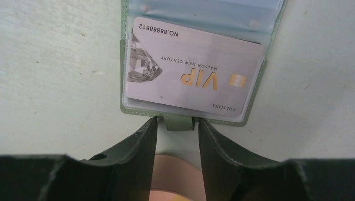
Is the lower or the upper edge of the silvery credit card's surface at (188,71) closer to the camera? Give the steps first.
Normal (right, down, forward): [0.04, 0.35, -0.94]
Result: Upper
